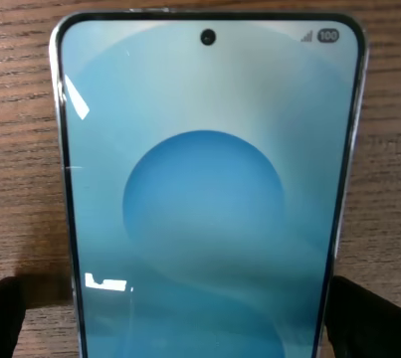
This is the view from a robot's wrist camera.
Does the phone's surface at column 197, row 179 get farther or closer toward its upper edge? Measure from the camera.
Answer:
closer
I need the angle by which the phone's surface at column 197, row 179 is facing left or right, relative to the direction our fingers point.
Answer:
0 degrees
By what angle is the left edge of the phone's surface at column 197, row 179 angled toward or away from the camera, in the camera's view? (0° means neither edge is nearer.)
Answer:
toward by 3 degrees
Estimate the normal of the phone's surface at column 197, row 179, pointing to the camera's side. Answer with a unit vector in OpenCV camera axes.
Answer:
[0.06, 0.26, -0.96]
